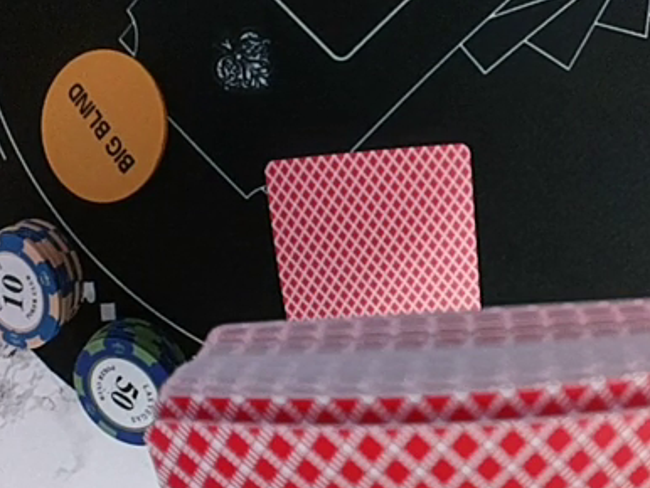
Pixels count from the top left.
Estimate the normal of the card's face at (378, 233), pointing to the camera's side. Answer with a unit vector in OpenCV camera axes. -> [-0.15, 0.24, -0.96]
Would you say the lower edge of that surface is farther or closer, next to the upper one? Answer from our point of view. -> farther
